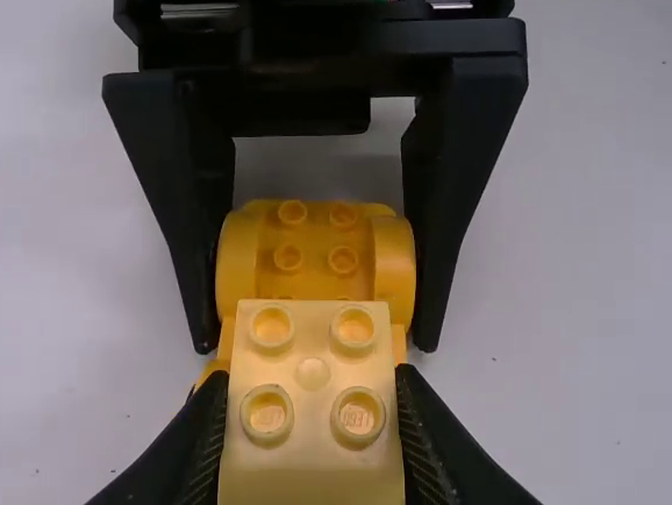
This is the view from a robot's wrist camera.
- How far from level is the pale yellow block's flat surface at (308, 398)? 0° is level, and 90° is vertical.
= 2°
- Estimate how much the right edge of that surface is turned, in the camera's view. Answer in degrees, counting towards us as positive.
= 0
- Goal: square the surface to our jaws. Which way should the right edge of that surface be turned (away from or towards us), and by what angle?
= 0°
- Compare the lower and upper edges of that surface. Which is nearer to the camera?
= lower
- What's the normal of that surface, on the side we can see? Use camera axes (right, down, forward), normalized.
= [0.05, -0.52, -0.85]
